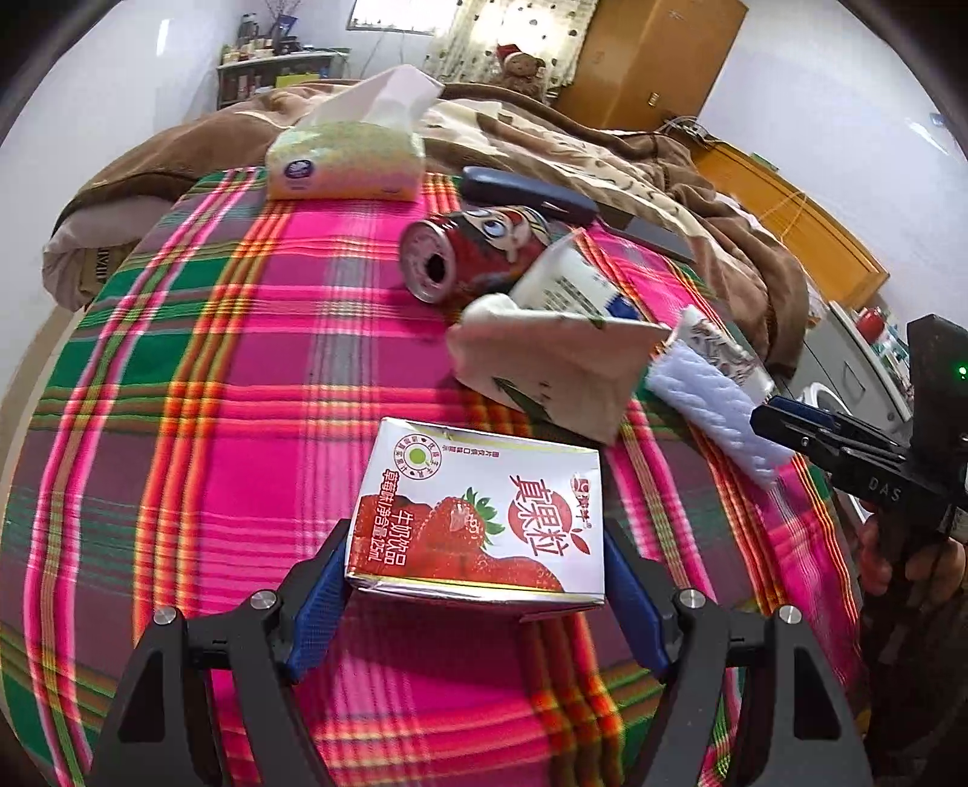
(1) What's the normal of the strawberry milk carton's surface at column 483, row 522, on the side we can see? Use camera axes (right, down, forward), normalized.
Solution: x=0.12, y=-0.62, z=-0.78
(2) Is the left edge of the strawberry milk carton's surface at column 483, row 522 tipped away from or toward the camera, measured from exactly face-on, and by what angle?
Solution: 7 degrees toward the camera
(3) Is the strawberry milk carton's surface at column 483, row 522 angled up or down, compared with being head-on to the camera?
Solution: up
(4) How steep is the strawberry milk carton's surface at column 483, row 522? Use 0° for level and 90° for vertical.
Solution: 9 degrees
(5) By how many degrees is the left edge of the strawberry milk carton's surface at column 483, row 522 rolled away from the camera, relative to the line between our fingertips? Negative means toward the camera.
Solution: -6
